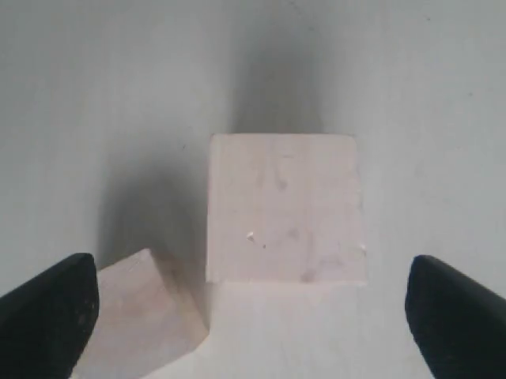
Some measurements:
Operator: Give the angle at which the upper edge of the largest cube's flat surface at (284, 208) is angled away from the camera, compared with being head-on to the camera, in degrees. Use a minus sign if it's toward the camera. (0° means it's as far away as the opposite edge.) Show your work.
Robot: Normal (right, down, forward): x=-0.09, y=-0.21, z=-0.97
Result: 9
